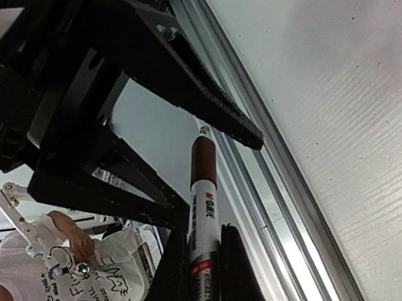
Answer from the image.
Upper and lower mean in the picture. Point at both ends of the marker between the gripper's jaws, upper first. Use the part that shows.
x=205, y=136 and x=204, y=300
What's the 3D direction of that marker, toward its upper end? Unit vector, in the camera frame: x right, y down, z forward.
[0.02, -0.39, 0.92]
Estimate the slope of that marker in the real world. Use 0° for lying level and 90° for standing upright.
29 degrees
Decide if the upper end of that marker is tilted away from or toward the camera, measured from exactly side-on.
Away from the camera
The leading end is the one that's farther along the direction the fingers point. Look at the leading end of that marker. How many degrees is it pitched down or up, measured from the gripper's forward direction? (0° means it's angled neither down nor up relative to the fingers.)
Down by 17 degrees
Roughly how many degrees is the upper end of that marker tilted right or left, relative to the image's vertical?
0 degrees
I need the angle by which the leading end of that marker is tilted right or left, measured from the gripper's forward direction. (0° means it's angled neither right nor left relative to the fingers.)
0 degrees
